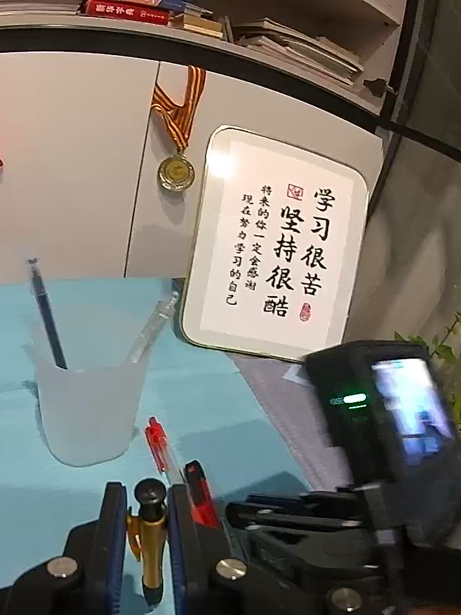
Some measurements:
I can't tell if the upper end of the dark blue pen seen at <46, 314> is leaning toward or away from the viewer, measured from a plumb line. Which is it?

away

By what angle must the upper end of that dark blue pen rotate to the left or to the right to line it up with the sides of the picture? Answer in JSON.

{"turn": "right", "degrees": 16}

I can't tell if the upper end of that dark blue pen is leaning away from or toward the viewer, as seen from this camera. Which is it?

toward

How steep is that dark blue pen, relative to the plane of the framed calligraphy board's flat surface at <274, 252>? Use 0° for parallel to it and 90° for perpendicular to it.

6 deg

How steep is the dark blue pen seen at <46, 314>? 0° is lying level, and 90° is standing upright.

62 deg

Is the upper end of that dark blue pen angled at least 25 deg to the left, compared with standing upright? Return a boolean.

false

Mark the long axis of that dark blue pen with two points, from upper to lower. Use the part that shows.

<31, 258> and <63, 371>

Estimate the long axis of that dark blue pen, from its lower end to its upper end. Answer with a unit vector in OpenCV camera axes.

(-0.12, -0.96, -0.25)

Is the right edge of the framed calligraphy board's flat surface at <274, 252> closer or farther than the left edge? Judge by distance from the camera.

farther

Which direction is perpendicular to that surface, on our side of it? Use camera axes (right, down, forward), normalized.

(0.25, 0.12, -0.96)

